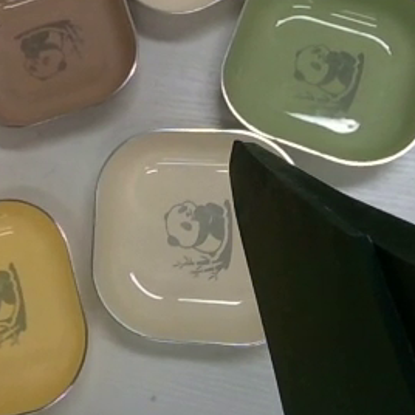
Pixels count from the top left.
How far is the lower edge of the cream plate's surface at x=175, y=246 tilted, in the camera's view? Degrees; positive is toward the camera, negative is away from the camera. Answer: 7
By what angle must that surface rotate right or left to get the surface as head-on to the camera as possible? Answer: turn it 1° left
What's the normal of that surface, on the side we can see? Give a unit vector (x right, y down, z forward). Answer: [0.06, -0.19, -0.98]
